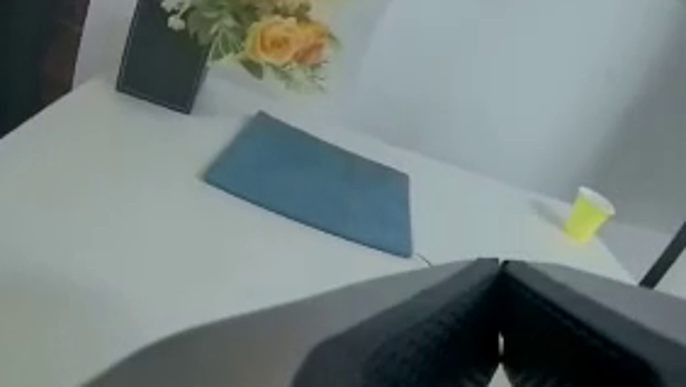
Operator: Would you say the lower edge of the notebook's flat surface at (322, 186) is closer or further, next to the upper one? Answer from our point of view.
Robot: Closer.
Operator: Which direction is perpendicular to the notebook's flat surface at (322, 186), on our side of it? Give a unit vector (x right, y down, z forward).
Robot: x=0.34, y=-0.72, z=-0.60
